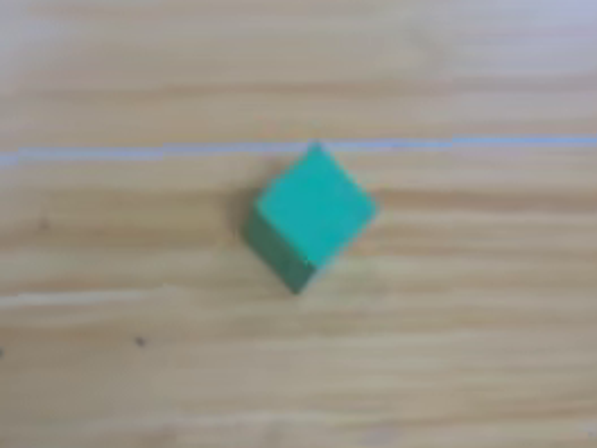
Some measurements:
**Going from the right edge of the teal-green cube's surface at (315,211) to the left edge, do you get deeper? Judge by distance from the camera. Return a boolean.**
False

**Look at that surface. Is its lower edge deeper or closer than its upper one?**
Closer

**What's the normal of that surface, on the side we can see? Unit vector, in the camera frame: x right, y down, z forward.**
x=0.18, y=-0.34, z=-0.92

